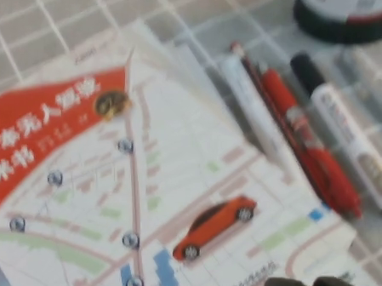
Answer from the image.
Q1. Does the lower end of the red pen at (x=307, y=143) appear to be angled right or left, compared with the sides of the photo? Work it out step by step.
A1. Ends: lower (x=350, y=221); upper (x=265, y=67)
Result: right

